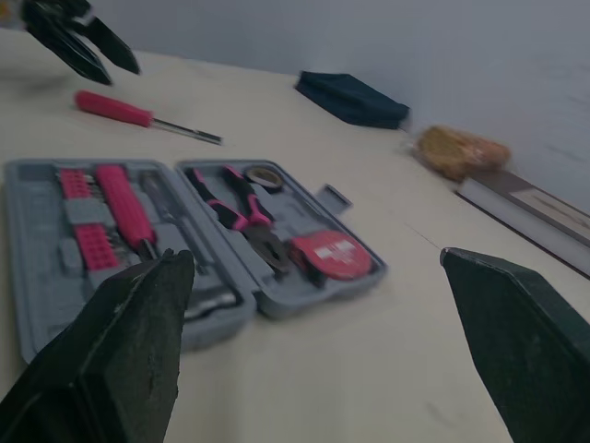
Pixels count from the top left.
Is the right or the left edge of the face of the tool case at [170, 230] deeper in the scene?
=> The right edge.
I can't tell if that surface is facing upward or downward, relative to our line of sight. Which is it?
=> Upward.
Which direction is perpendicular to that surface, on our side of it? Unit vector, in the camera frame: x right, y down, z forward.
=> (0.26, -0.83, -0.49)
